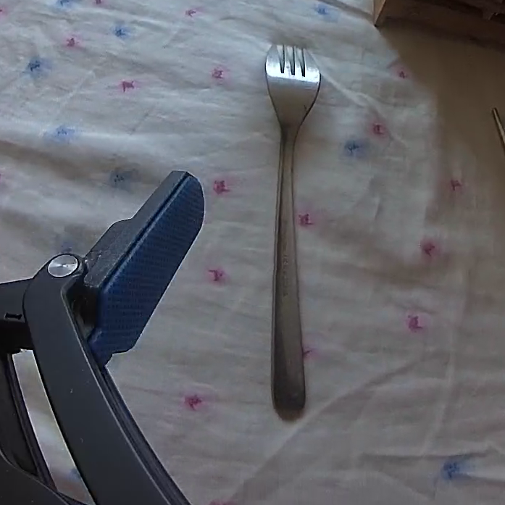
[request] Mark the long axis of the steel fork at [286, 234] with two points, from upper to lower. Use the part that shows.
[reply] [293, 46] and [288, 419]
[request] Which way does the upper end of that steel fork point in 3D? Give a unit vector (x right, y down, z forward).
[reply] (0.06, -0.97, 0.23)
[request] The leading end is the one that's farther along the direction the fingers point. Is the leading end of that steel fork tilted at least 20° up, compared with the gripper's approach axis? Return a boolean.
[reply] True
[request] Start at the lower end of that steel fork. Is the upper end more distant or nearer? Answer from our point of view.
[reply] More distant
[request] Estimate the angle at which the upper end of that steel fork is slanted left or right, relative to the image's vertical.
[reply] 1° right
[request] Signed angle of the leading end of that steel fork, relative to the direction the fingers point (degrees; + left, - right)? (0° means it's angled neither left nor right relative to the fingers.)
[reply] 3
